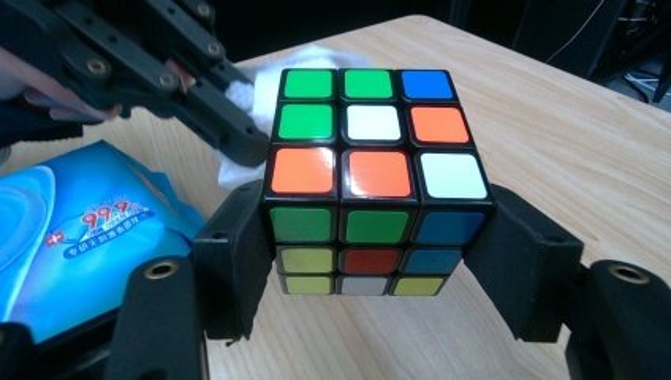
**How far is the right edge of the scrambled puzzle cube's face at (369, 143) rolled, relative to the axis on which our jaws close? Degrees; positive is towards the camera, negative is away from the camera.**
-1

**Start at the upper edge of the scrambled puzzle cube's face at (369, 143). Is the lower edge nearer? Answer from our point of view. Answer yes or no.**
Yes

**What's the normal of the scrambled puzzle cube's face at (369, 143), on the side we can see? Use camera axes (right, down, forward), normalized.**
(0.03, -0.60, -0.80)

